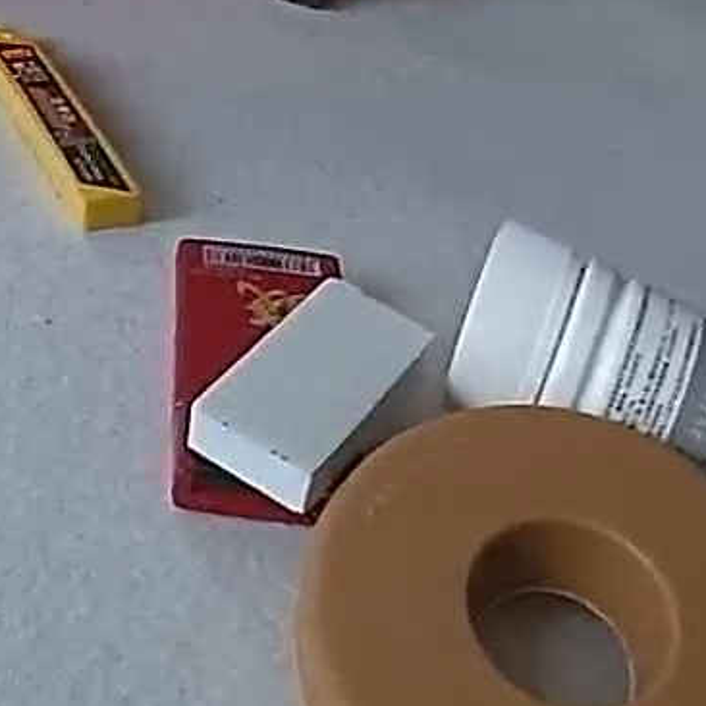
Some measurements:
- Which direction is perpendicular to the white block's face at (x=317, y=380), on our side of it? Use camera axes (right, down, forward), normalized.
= (0.22, -0.75, -0.62)
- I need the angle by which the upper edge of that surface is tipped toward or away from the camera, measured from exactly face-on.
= Away by 49°.
